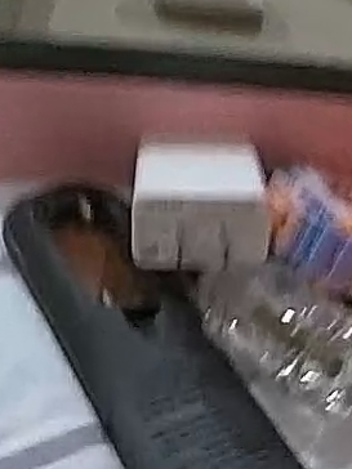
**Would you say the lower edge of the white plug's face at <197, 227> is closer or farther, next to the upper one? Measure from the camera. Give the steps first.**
Normal (right, down, forward): (0.06, 0.36, -0.93)
Result: farther

